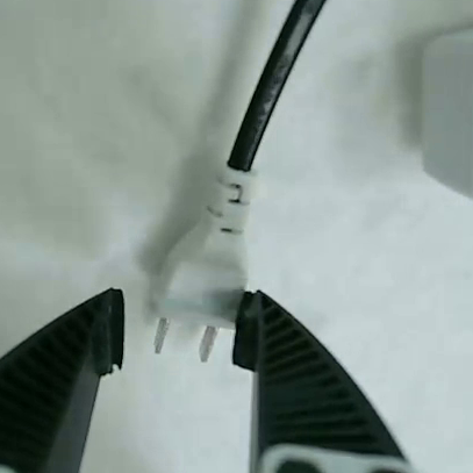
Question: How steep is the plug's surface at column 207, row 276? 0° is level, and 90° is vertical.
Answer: 4°

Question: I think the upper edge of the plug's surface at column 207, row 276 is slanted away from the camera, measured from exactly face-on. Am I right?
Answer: no

